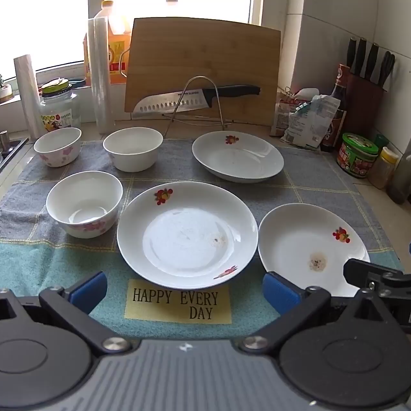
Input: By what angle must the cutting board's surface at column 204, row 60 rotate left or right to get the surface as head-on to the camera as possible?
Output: 0°
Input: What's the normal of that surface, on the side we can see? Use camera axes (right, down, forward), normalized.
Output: (0.01, 0.35, -0.94)
